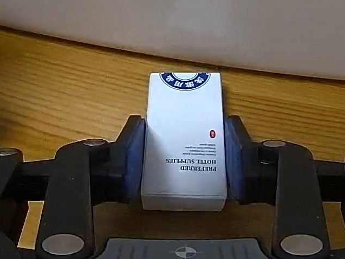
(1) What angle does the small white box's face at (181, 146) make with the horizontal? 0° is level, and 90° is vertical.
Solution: 3 degrees
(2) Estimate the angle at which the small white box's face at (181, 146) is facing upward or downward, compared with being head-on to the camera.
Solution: up by 28 degrees
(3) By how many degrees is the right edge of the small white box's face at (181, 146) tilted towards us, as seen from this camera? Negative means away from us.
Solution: -1
